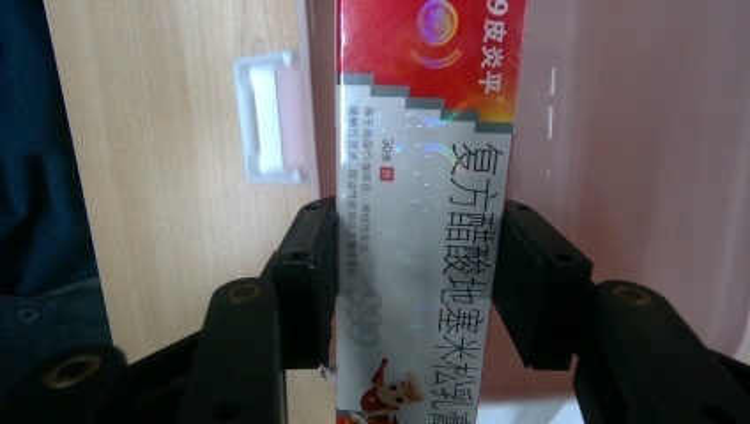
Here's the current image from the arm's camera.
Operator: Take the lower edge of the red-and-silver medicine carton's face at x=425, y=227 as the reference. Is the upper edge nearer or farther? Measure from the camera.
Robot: Nearer
